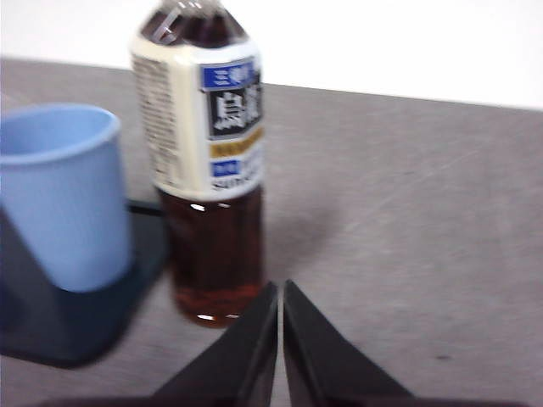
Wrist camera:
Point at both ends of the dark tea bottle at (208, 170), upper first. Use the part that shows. (189, 0) and (225, 326)
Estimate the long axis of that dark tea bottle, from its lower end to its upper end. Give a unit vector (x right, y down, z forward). [-0.01, -0.83, -0.55]
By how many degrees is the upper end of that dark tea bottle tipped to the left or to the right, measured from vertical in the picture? 6 degrees left
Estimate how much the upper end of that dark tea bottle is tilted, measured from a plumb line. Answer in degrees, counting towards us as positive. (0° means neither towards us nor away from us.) -1
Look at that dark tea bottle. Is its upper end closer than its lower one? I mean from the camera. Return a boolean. true
